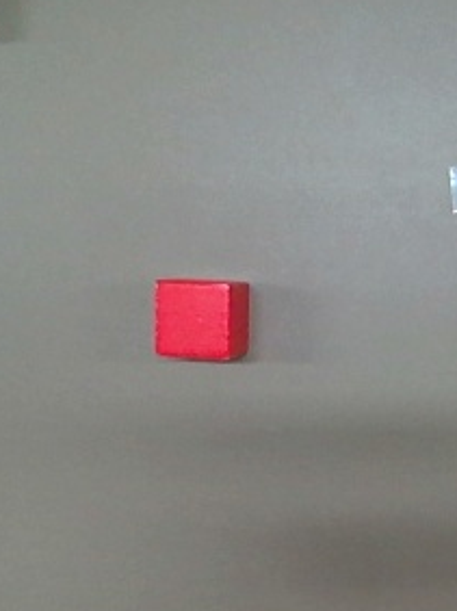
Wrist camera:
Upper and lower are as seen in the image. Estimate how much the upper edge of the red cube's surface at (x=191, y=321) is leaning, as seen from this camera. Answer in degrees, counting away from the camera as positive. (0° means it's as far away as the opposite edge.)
-1
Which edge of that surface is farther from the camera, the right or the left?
The left edge.
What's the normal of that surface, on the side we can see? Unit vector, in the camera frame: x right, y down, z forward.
[-0.27, -0.01, -0.96]
